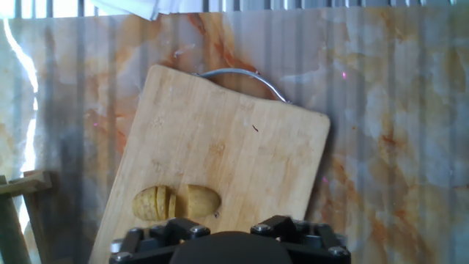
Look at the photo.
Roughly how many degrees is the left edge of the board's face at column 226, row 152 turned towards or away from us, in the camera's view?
1° away
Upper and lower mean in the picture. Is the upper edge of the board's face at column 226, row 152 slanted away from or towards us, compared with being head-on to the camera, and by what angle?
3° towards
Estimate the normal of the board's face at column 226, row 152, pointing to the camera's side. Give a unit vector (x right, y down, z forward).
[0.00, -0.01, -1.00]
